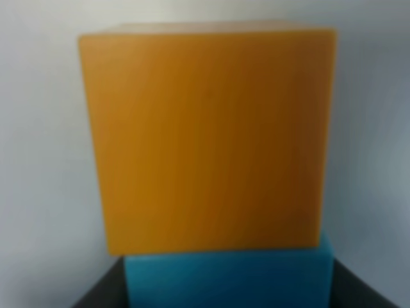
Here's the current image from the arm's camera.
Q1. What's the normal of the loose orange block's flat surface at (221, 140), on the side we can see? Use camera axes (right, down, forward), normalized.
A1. [0.03, 0.38, -0.93]

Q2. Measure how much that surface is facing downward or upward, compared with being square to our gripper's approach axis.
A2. 0 degrees.

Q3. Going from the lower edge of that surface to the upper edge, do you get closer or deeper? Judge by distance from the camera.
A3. Closer.

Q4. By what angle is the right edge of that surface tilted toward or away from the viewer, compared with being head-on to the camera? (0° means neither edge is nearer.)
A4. Away from the viewer by 4 degrees.

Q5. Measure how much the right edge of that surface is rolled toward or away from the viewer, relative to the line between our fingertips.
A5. Away from the viewer by 1 degree.

